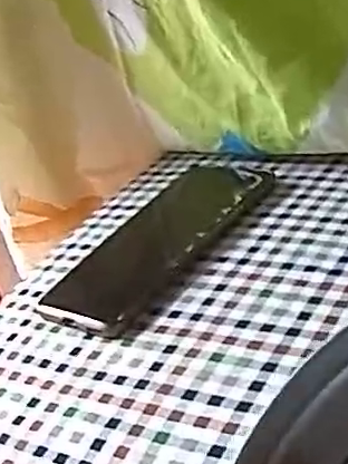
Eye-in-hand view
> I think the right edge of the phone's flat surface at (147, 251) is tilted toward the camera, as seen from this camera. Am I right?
Yes.
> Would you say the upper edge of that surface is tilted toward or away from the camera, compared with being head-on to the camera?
Away.
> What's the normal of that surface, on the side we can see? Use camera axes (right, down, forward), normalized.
x=-0.29, y=-0.85, z=-0.44
